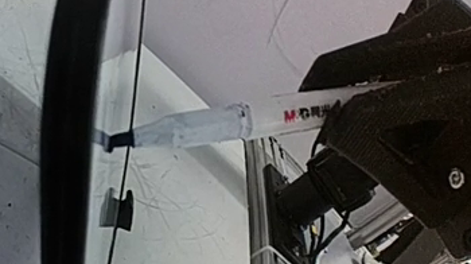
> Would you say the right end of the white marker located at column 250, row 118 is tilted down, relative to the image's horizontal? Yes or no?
No.
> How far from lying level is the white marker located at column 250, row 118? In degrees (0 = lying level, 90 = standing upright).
46°.
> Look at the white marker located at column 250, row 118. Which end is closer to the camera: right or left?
Left.
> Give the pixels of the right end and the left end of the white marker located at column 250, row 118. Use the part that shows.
column 393, row 90 and column 106, row 147
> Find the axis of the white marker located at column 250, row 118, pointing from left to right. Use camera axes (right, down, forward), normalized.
x=0.93, y=-0.19, z=0.31
